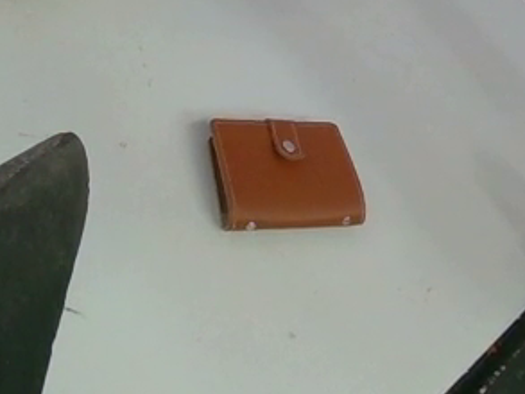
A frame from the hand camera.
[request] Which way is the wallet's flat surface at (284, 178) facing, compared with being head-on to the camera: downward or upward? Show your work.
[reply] Normal (right, down, forward): x=0.40, y=-0.45, z=-0.79
Result: Up
